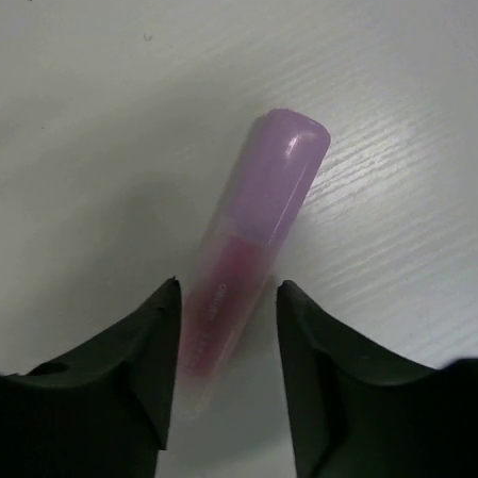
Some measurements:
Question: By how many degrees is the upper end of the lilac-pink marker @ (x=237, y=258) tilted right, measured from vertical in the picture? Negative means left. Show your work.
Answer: Ends: upper (x=295, y=112); lower (x=177, y=411)
Result: 22

